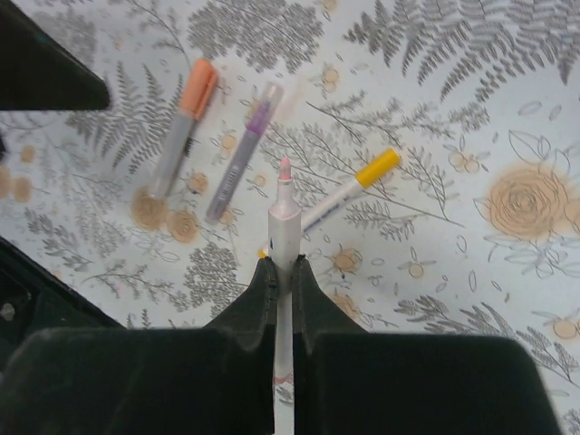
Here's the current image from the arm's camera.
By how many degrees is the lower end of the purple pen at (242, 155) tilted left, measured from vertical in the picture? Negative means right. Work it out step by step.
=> Ends: lower (210, 223); upper (276, 84)
Result: 26
